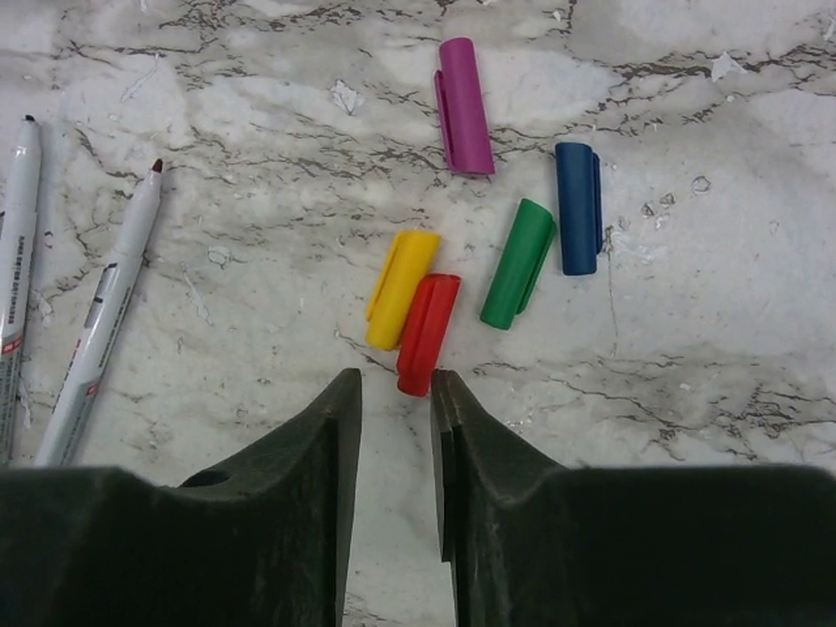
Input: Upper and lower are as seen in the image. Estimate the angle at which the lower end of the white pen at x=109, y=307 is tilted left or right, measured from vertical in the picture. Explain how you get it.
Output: Ends: lower x=52, y=467; upper x=162, y=160
Result: 20° left
